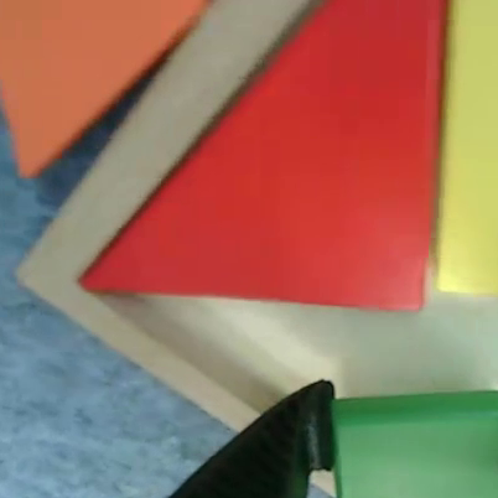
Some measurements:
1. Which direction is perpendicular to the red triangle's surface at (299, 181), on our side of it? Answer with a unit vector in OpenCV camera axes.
x=-0.29, y=0.47, z=-0.83
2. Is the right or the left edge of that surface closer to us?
The right edge.
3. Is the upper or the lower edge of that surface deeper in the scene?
The lower edge.
